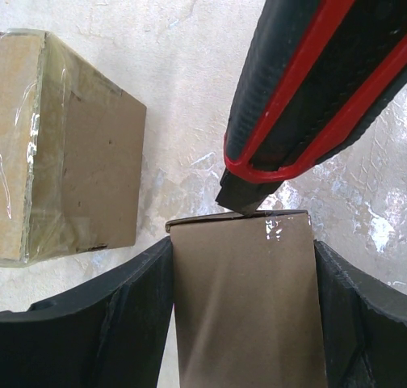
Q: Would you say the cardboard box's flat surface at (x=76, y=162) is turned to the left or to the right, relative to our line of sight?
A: to the right
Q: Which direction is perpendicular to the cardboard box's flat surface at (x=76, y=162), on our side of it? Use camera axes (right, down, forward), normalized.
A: x=0.95, y=0.03, z=-0.29
